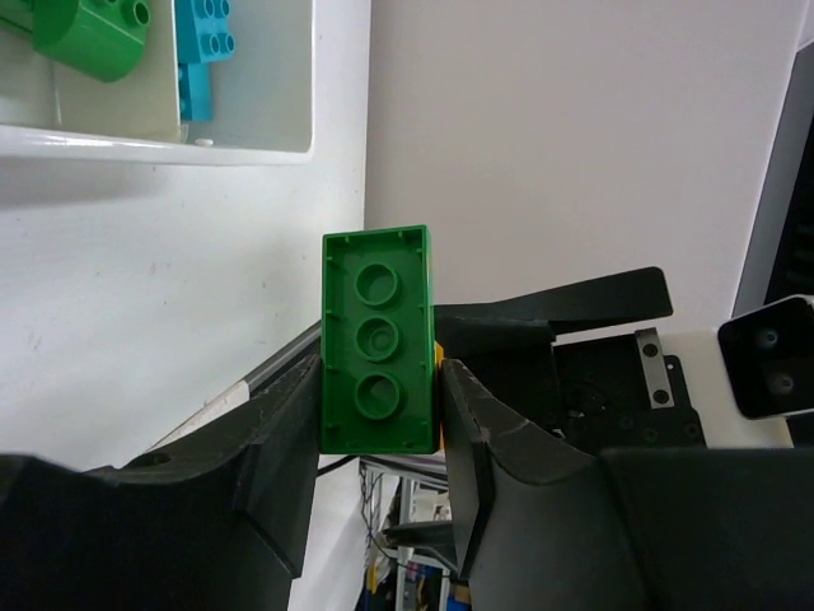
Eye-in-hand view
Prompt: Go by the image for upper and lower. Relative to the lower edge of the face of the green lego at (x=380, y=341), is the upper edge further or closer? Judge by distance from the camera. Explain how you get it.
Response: Normal (right, down, forward): x=-0.17, y=-0.27, z=-0.95
Result: further

